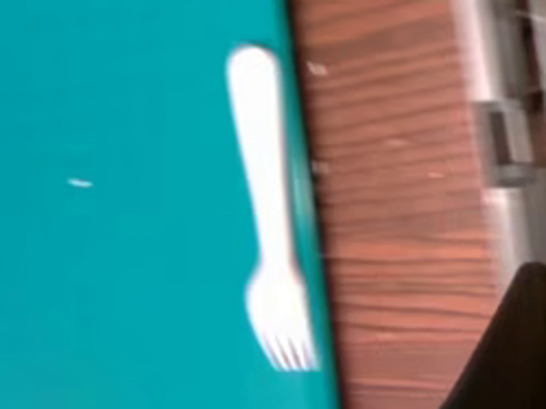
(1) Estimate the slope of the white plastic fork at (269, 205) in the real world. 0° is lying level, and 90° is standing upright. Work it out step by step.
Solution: Ends: upper (254, 45); lower (287, 376)
Axis, lower to upper (right, down, forward): [-0.13, -0.98, -0.15]
Up: [-0.51, 0.15, -0.85]
Result: 3 degrees
